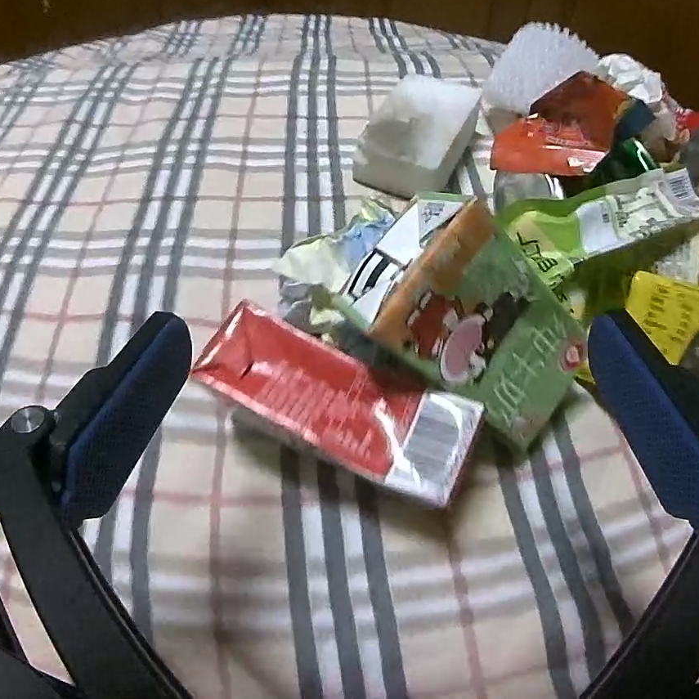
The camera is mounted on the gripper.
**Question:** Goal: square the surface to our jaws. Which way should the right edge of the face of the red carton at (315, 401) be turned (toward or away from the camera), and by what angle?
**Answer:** turn it 4° toward the camera

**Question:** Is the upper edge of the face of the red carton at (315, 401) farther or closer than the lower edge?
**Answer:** farther

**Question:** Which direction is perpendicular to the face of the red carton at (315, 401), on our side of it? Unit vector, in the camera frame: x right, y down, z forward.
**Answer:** (0.03, -0.41, -0.91)

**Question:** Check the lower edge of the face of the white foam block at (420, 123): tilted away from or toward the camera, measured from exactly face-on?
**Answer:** toward

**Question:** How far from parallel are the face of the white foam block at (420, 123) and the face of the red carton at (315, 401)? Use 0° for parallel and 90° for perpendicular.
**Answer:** 3°

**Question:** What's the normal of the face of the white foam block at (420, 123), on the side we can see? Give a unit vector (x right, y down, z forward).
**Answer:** (-0.03, -0.41, -0.91)

